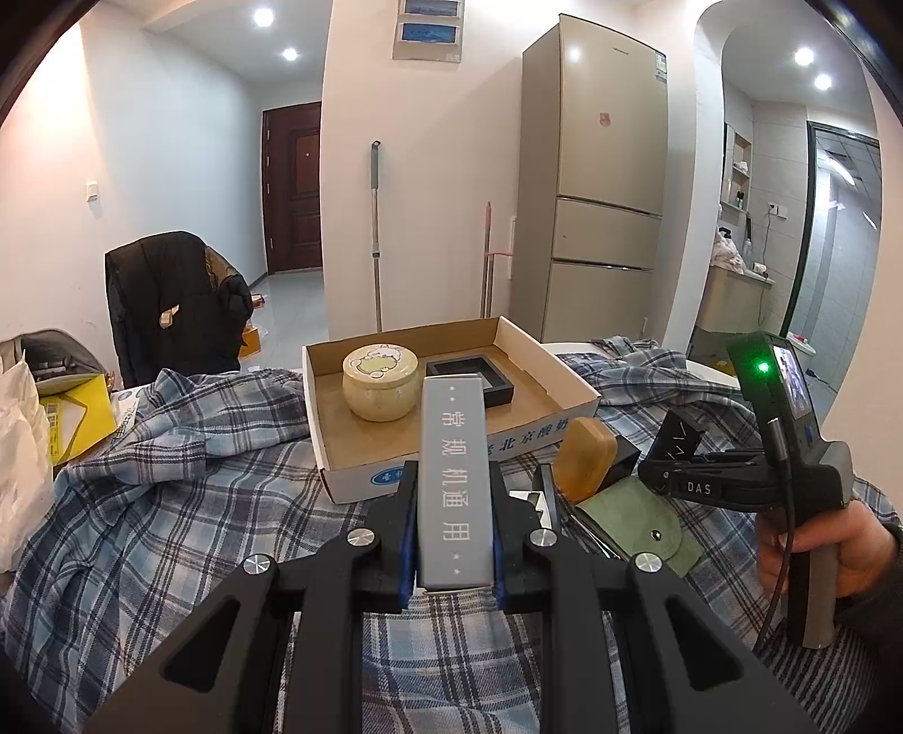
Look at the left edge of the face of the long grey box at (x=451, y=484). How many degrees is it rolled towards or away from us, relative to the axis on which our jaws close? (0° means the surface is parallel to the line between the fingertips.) 1° away from us
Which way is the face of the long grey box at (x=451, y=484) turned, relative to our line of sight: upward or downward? Upward
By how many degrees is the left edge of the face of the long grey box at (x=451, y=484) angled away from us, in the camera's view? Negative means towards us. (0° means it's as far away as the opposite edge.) 0
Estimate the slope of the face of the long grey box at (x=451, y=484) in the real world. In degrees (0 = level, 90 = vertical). 16°
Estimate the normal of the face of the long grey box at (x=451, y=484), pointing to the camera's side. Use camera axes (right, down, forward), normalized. x=0.01, y=-0.71, z=-0.71
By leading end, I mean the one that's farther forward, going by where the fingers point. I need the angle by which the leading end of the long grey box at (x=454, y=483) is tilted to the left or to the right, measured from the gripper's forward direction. 1° to the left
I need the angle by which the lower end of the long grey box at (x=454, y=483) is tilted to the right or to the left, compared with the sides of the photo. 2° to the right
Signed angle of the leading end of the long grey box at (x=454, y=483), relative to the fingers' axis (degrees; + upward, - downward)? 32
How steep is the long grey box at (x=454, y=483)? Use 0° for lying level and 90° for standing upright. 16°
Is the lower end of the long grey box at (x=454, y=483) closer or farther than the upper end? Closer
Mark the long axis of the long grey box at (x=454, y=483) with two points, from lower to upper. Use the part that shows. (x=457, y=590) and (x=451, y=374)
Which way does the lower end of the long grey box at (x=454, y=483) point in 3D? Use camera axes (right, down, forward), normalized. x=0.02, y=0.71, z=-0.71
